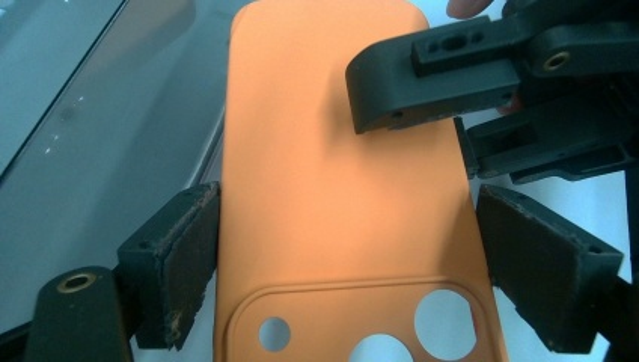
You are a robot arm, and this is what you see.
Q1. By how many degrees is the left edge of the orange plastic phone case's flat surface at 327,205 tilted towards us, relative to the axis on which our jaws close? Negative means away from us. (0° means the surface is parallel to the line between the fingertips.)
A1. 1

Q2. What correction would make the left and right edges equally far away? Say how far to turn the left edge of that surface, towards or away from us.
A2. Turn it 3° away from us.

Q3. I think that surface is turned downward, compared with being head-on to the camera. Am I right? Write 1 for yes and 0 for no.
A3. 0

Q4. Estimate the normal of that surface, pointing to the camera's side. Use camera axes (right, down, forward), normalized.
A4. x=0.02, y=-0.37, z=-0.93

